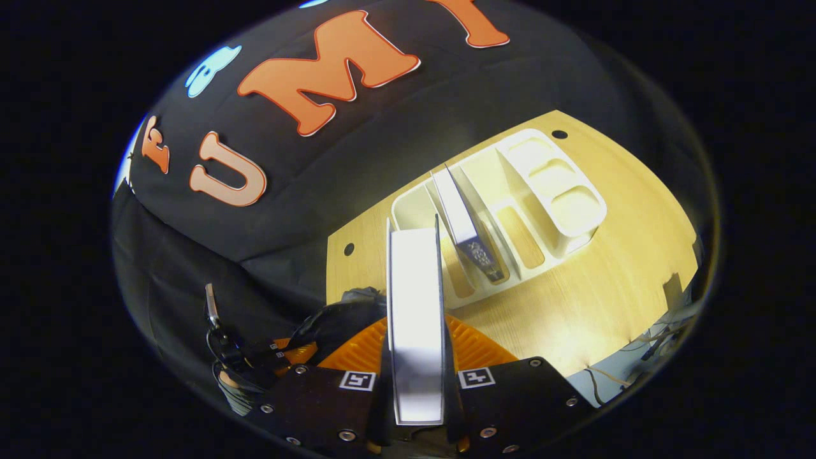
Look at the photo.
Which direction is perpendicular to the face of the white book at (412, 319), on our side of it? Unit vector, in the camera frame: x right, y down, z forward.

(-0.11, -0.41, -0.91)

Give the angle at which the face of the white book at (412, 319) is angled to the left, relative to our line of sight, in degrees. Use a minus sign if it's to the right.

5

